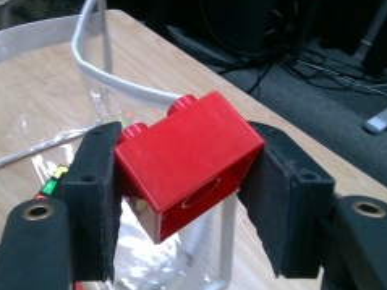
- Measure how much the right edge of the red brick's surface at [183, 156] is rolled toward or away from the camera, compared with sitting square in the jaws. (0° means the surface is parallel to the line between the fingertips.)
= 0°
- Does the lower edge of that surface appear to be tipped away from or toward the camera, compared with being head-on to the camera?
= toward
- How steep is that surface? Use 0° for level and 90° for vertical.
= 20°
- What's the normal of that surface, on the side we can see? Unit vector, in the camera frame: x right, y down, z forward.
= (0.12, -0.43, -0.89)
